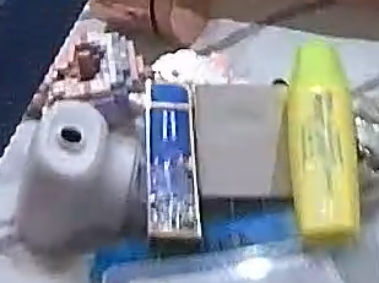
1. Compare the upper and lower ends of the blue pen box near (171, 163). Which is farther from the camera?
upper
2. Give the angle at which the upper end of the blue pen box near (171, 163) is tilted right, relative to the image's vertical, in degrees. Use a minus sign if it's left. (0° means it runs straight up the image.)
-2
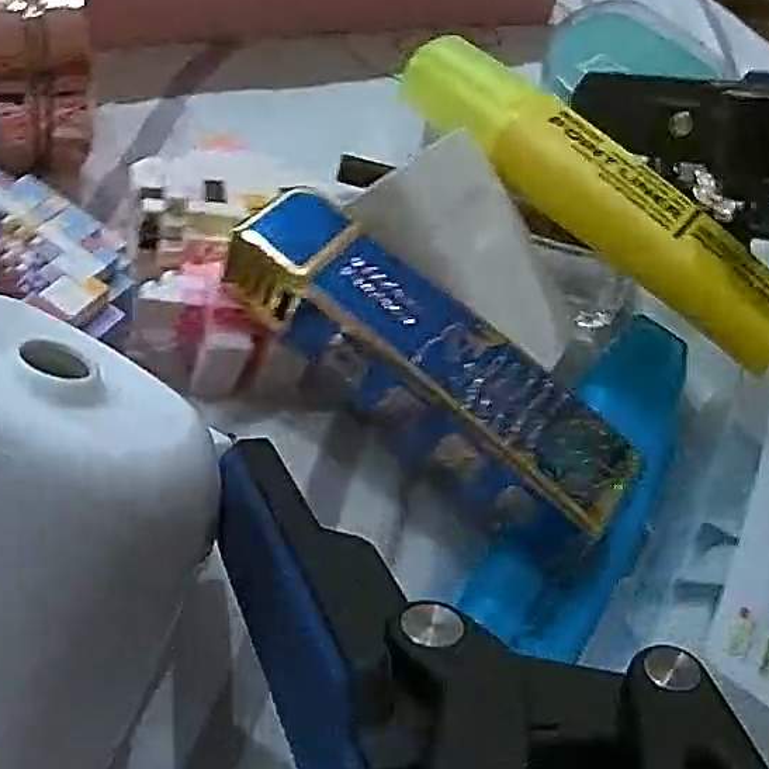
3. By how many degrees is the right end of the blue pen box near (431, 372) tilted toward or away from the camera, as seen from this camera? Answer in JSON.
{"direction": "toward", "degrees": 3}
